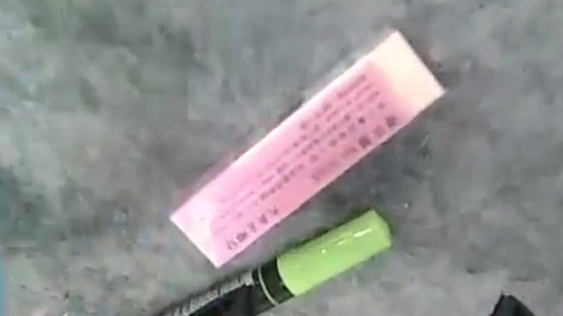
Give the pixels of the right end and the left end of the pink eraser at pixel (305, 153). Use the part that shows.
(422, 60) and (191, 243)

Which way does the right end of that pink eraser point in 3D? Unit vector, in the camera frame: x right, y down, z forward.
[0.75, -0.61, -0.25]

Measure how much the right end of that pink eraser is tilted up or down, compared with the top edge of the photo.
up by 38 degrees

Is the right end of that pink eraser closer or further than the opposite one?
closer

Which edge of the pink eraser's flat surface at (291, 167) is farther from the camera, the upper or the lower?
lower

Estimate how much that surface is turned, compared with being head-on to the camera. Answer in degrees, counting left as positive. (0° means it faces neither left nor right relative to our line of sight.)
7

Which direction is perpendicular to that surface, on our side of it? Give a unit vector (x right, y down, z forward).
[-0.14, 0.24, -0.96]

